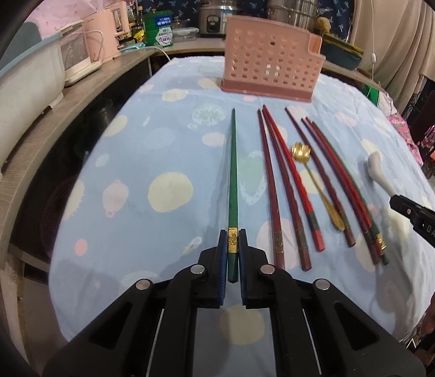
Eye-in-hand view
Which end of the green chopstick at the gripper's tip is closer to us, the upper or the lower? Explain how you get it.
Ends: lower [233, 283]; upper [233, 108]
Axis, upper to lower (right, down, forward): [-0.06, 0.73, -0.68]
Result: Lower

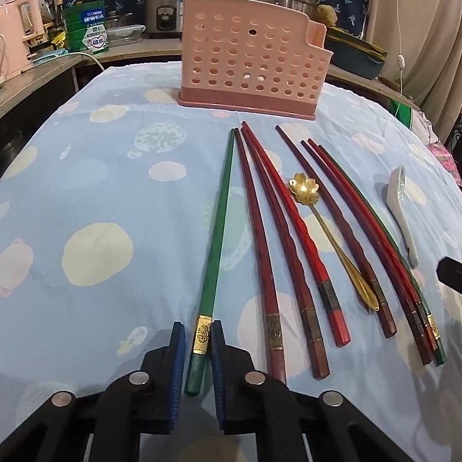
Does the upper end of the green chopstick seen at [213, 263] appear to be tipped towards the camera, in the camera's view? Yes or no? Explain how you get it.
Ends: upper [231, 129]; lower [191, 397]
Axis, lower to upper (right, down, forward): [0.08, -0.75, 0.65]
Result: No

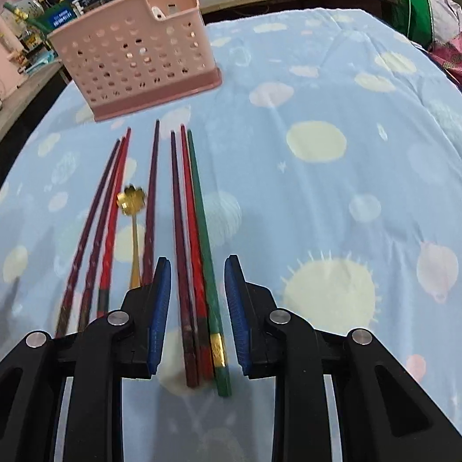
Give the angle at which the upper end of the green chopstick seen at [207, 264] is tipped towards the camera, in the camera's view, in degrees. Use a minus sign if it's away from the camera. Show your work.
Ends: upper [189, 129]; lower [225, 397]
Axis, lower to upper (right, down, forward): [-0.17, -0.83, 0.52]
Result: -34

